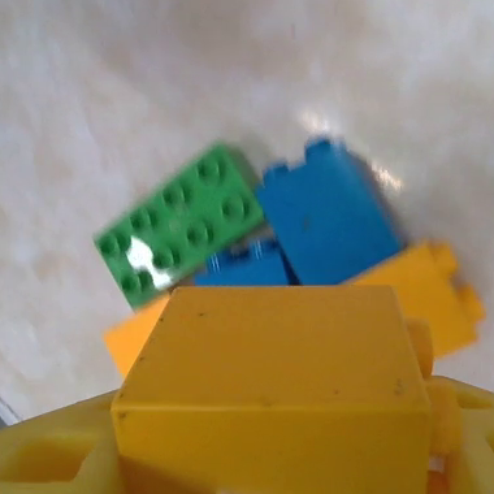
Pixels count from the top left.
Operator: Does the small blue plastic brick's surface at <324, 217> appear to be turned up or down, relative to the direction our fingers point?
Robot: Up
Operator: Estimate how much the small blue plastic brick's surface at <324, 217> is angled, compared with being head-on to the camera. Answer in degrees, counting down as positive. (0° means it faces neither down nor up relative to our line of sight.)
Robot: 1
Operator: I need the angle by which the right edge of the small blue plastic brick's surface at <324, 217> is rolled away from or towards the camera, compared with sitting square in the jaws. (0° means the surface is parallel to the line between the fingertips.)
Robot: 17° towards
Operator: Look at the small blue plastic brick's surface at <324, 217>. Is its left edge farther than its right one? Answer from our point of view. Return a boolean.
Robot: True
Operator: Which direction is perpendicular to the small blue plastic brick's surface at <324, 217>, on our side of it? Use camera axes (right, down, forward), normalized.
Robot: (-0.36, 0.08, -0.93)
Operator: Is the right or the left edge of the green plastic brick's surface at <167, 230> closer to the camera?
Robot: Right
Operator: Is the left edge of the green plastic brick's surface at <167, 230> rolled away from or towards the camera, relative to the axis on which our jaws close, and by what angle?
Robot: 20° away
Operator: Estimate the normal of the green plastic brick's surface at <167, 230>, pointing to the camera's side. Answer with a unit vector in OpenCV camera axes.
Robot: (-0.41, 0.05, -0.91)
